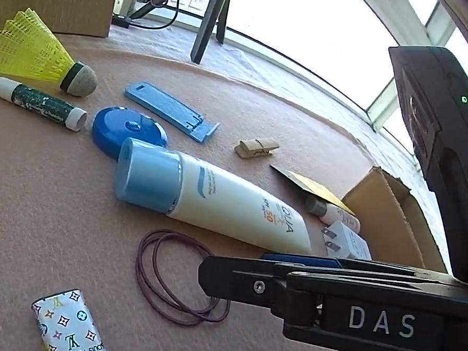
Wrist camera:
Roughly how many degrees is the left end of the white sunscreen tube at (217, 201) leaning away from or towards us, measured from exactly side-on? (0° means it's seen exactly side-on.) towards by 32 deg
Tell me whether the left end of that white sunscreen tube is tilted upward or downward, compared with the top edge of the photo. up
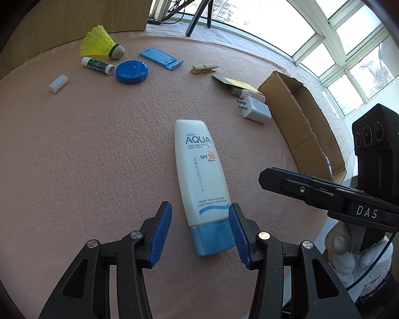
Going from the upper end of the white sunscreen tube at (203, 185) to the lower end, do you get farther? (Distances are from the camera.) no
